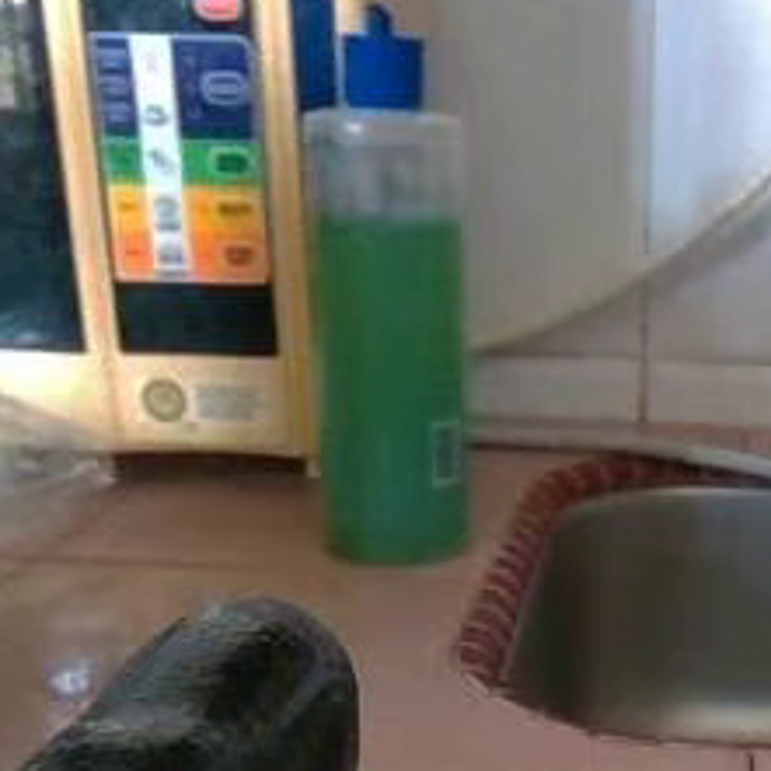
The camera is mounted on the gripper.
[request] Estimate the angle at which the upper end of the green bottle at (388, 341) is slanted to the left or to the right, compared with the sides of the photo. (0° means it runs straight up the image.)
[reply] To the left by 2°
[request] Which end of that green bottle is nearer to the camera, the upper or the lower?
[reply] The upper end
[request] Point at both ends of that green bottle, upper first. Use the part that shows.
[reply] (380, 106) and (396, 563)
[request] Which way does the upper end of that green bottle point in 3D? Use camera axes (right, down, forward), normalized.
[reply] x=-0.02, y=-0.98, z=-0.20
